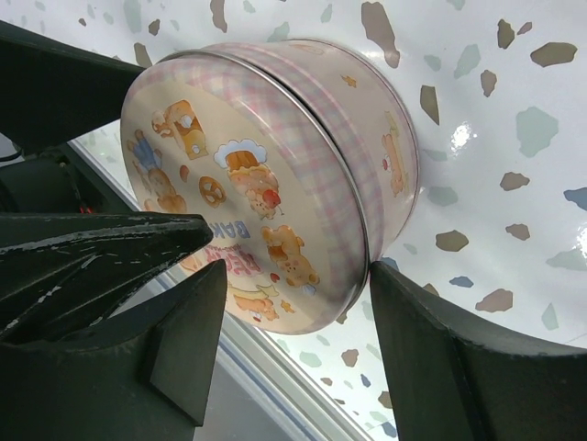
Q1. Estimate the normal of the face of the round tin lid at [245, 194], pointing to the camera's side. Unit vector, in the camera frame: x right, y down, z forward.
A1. (-0.57, 0.48, -0.67)

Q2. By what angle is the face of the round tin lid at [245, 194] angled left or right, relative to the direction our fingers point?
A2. Left by 35 deg.

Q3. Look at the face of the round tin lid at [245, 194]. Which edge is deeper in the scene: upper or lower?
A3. The lower edge.

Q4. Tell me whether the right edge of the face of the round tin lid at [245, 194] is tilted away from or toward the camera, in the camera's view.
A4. Toward the camera.

